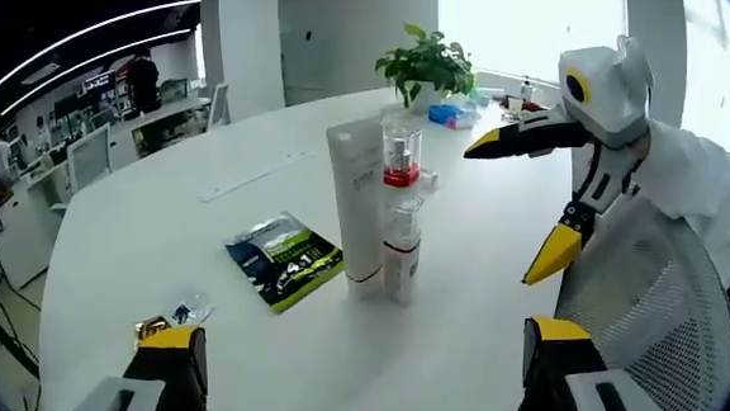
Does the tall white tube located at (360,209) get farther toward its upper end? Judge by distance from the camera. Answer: Nope
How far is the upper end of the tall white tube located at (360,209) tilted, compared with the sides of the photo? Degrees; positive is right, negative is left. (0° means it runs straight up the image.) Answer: -3
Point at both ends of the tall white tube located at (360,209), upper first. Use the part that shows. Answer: (356,121) and (365,297)
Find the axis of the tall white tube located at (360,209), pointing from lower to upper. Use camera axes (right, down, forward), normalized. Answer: x=-0.04, y=-0.86, z=-0.50
